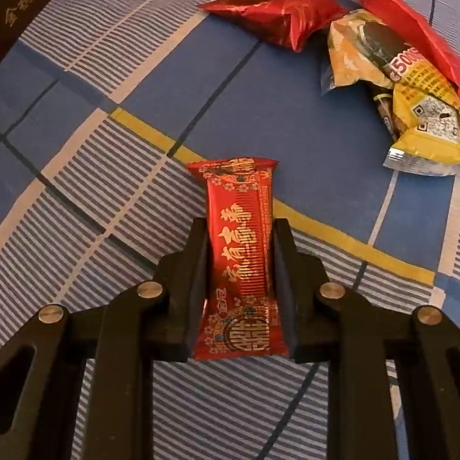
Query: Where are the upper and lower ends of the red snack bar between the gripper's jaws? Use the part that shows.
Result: (238, 158) and (241, 359)
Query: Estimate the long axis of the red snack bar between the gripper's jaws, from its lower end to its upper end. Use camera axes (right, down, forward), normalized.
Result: x=0.00, y=-0.99, z=0.11
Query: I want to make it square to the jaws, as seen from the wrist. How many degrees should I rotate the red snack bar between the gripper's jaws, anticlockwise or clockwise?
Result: turn it clockwise by 1 degree
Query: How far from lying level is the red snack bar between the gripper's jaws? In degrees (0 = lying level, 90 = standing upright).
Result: 8 degrees
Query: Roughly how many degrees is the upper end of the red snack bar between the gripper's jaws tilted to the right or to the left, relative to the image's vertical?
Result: to the left by 1 degree
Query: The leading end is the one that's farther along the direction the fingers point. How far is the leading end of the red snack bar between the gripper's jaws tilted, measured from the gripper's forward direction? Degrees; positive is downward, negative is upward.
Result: -53
